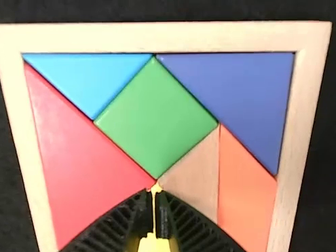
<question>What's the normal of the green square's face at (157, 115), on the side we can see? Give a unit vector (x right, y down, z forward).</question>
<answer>[-0.08, 0.29, -0.95]</answer>
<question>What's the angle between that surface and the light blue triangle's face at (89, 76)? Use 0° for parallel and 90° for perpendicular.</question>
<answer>0°</answer>
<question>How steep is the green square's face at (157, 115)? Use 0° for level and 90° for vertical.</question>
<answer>2°</answer>
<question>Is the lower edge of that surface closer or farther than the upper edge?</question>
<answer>farther</answer>
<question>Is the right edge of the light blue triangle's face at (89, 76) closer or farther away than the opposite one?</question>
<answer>closer</answer>
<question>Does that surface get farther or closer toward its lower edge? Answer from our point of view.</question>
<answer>farther</answer>
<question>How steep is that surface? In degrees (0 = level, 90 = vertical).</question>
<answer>2°</answer>
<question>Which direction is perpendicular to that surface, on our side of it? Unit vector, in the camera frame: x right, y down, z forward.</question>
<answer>[-0.08, 0.28, -0.96]</answer>
